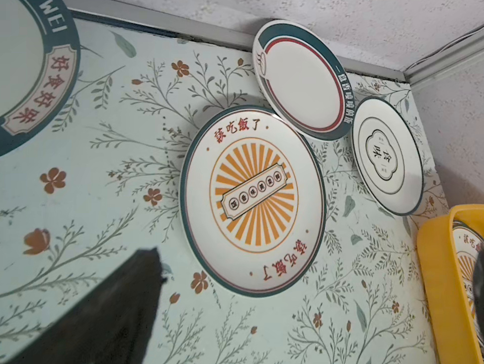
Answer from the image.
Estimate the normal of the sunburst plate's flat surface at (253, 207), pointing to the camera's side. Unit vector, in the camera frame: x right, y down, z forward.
(0.51, -0.20, -0.84)
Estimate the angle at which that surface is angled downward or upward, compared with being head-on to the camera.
Upward by 11°.
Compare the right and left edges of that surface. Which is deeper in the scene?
The right edge.
